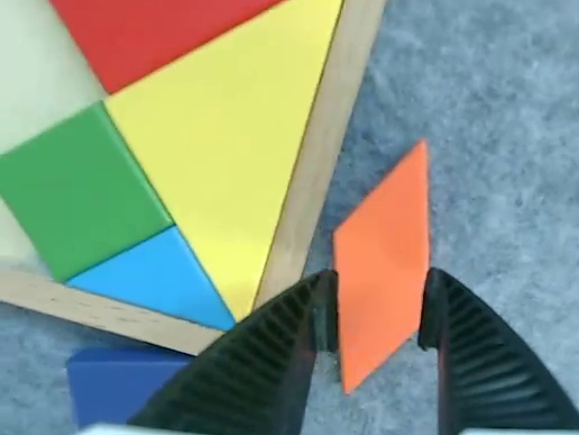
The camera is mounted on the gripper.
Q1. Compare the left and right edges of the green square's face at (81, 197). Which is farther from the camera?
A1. Left.

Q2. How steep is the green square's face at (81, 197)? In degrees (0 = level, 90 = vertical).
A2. 4 degrees.

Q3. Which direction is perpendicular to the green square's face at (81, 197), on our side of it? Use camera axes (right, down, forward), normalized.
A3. (-0.16, 0.24, -0.96)

